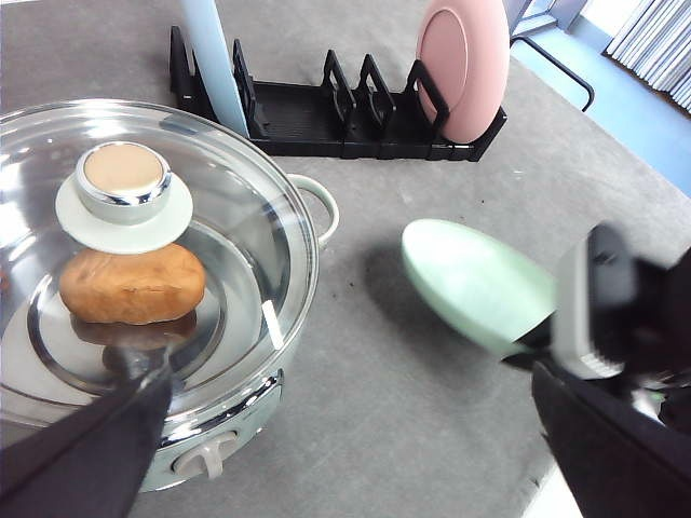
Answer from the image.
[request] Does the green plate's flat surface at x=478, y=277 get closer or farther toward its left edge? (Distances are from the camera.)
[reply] closer
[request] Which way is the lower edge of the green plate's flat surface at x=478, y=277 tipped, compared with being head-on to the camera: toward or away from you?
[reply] toward me
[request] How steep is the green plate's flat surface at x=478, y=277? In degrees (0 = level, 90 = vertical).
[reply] 6 degrees
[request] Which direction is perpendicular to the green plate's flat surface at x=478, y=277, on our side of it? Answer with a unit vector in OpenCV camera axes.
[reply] [0.26, -0.66, -0.70]
